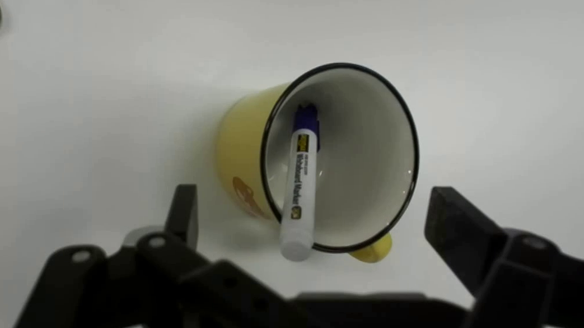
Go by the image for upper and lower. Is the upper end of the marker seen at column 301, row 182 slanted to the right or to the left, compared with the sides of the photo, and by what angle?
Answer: 5° to the right
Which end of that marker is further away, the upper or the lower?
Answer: the upper end
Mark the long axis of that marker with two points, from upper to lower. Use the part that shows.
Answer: column 308, row 104 and column 294, row 261
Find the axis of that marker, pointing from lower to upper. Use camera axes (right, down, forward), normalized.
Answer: (0.07, -0.57, 0.82)
